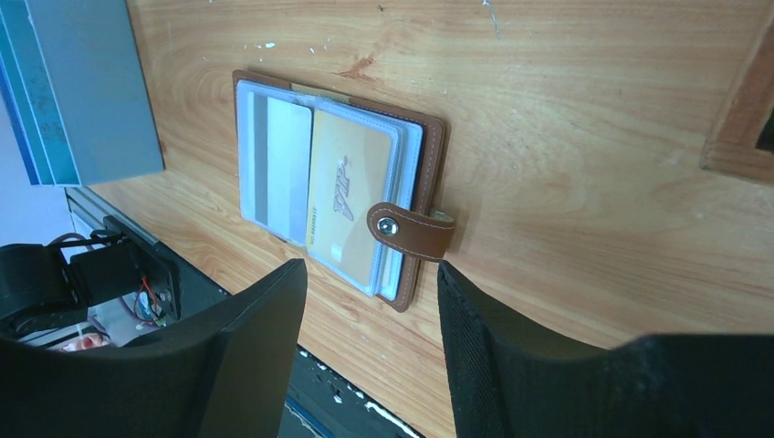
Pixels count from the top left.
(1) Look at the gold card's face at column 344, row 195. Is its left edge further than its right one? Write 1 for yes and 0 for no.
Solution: 1
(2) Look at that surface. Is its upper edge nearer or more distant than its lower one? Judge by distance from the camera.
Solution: nearer
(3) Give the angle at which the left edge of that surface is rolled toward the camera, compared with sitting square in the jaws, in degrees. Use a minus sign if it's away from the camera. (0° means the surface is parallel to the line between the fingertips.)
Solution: -40
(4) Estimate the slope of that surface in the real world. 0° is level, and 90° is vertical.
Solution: 1°
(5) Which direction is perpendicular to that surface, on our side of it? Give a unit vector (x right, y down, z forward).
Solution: x=-0.64, y=0.25, z=-0.73
